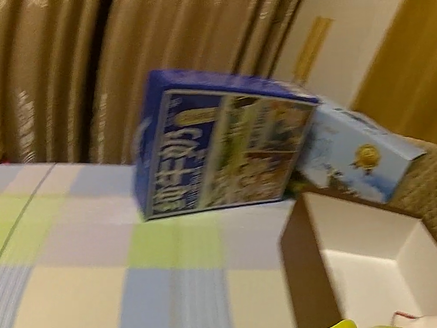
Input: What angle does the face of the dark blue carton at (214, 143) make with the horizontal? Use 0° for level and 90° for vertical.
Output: 90 degrees.
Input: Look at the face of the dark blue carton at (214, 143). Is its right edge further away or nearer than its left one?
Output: Further away.
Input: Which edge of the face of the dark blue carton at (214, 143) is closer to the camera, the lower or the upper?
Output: Upper.
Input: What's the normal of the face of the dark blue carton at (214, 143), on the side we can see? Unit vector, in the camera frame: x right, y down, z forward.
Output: x=0.42, y=0.49, z=-0.77
